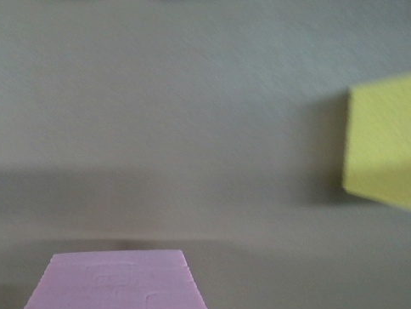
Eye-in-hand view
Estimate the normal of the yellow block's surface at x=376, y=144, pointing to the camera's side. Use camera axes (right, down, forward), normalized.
x=-0.99, y=-0.02, z=-0.15

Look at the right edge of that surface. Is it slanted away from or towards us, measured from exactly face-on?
towards us

